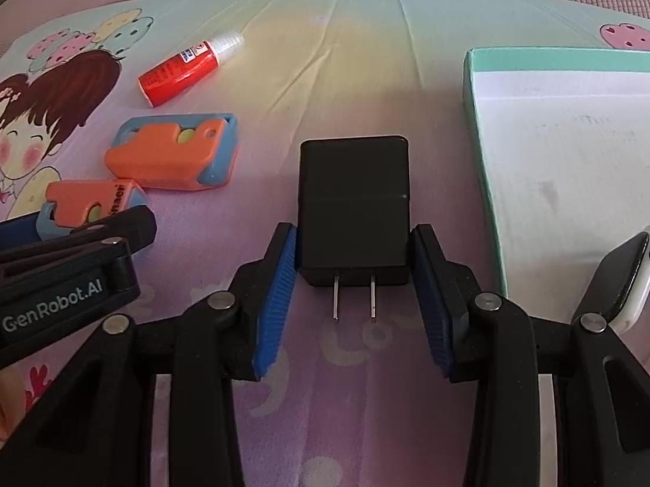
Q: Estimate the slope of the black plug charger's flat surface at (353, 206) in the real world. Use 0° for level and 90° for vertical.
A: 6 degrees
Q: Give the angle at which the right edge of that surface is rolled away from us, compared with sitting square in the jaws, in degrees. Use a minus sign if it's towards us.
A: -6
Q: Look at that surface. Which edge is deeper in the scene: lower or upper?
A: Upper
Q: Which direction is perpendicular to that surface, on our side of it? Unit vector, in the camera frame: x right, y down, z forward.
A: x=-0.16, y=-0.31, z=-0.94
